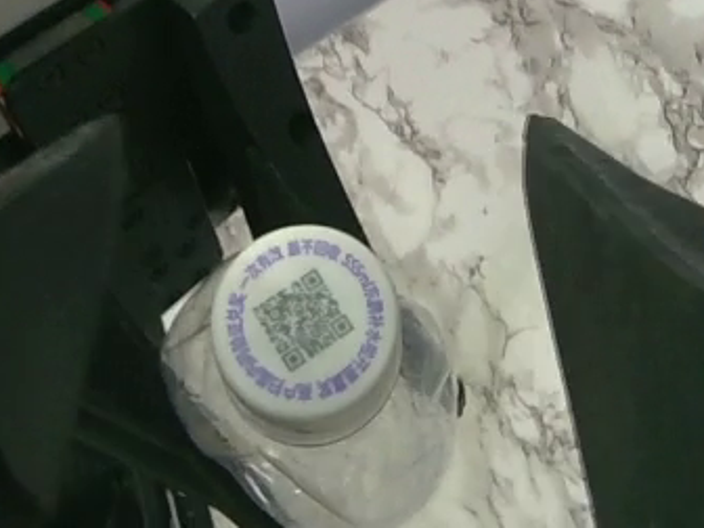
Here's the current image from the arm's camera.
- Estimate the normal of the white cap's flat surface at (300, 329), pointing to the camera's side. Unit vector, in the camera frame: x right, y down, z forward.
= (0.01, -0.21, -0.98)
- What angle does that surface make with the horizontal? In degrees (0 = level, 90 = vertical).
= 26°.
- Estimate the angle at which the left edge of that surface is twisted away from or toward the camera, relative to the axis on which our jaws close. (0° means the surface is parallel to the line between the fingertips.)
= 1° toward.
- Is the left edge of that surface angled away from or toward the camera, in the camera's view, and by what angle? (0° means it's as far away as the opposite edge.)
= 3° away.
